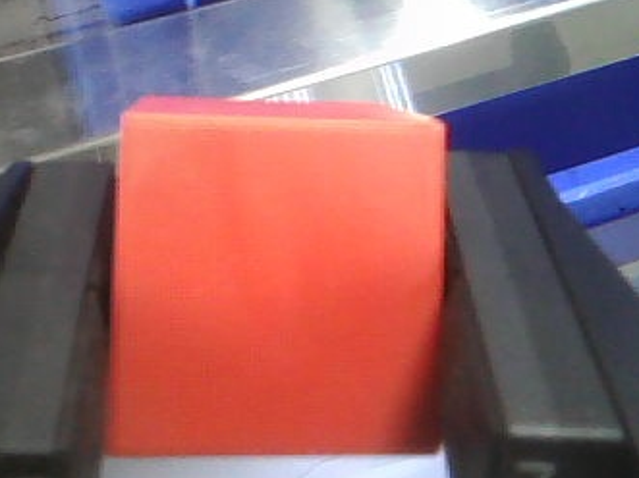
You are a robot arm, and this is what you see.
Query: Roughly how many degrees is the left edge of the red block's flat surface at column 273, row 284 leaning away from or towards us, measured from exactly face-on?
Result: Towards by 4°
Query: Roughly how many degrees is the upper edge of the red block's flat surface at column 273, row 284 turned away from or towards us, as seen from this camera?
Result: Towards by 18°
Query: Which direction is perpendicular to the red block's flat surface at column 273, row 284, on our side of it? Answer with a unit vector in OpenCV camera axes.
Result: x=0.12, y=0.27, z=-0.96
